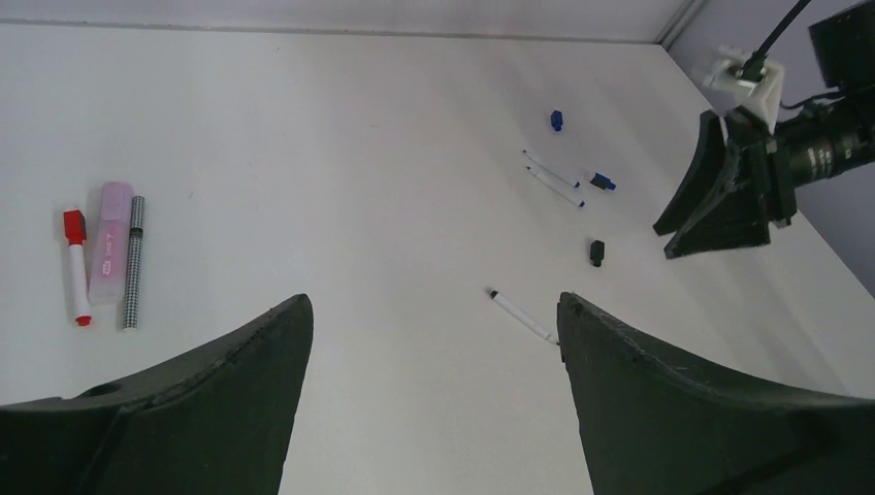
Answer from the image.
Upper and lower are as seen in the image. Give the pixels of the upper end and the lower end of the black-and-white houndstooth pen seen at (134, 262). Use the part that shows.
(138, 196) and (129, 330)

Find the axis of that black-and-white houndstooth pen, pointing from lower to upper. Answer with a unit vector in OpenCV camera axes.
[-0.24, -0.87, 0.44]

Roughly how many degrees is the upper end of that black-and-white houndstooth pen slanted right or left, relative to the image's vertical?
4 deg right

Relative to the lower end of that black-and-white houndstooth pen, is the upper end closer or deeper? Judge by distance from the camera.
deeper

